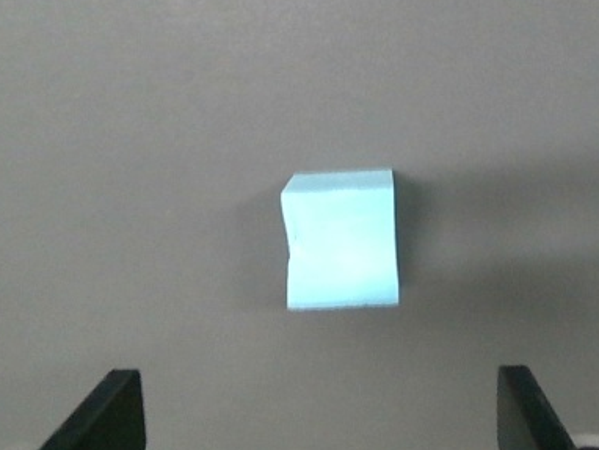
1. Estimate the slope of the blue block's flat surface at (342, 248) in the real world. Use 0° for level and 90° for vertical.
10 degrees.
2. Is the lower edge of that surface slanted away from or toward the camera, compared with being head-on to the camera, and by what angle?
Away by 6 degrees.
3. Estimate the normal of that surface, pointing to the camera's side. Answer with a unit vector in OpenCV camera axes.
[-0.19, 0.07, -0.98]
